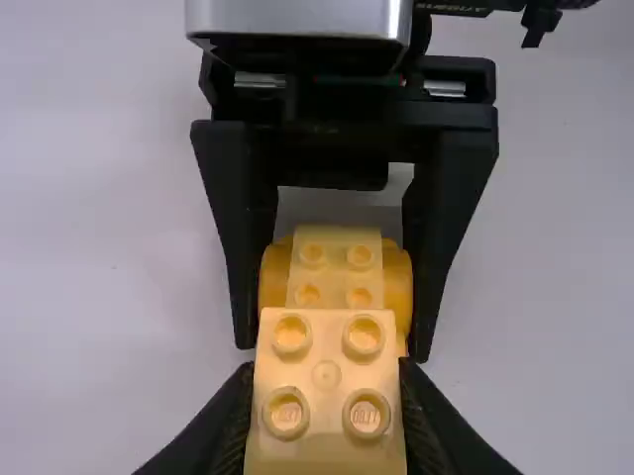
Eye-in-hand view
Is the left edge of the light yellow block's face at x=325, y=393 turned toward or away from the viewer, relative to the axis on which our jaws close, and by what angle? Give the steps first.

Normal (right, down, forward): x=-0.03, y=-0.54, z=-0.84
Line between the fingertips: x=1.00, y=-0.01, z=-0.03
Result: 0°

